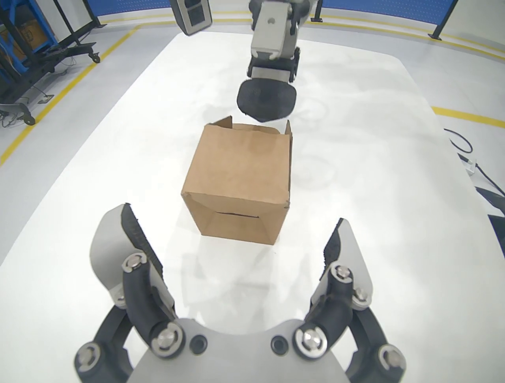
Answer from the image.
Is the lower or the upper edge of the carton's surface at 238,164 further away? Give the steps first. Normal (right, down, forward): [0.04, -0.57, -0.82]
Result: the upper edge
